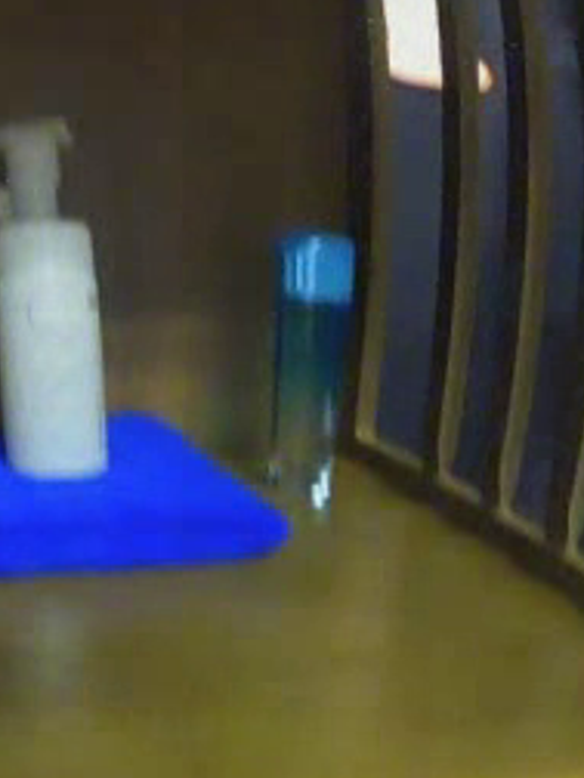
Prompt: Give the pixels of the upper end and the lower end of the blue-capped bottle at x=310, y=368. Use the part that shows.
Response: x=320, y=231 and x=294, y=507

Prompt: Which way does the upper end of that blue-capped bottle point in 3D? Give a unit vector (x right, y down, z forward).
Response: [0.11, -0.96, -0.24]

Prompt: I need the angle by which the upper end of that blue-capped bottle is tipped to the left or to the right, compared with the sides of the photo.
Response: 5° to the right

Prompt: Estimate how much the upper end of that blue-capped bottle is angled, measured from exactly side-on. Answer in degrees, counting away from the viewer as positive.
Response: -13

